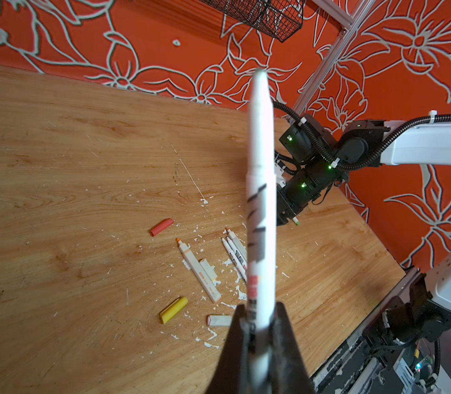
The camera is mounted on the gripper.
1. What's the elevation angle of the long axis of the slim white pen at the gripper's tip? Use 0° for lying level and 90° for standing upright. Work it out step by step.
Ends: lower column 260, row 393; upper column 261, row 70
Axis, upper to lower (right, down, forward): (-0.01, 1.00, 0.00)
Up: (0.37, -0.62, -0.69)
Result: 38 deg.
